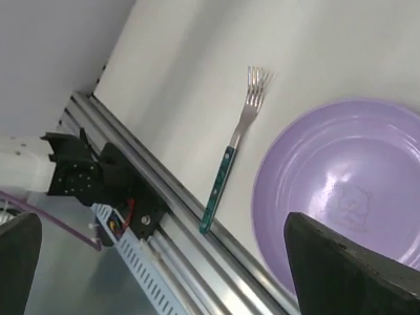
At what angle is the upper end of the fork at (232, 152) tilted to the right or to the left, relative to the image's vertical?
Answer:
to the right by 22°
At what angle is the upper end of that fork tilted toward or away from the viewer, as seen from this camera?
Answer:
toward the viewer by 1°
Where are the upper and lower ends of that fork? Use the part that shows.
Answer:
(265, 69) and (199, 233)
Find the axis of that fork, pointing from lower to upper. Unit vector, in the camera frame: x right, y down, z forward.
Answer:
[0.36, -0.93, -0.05]
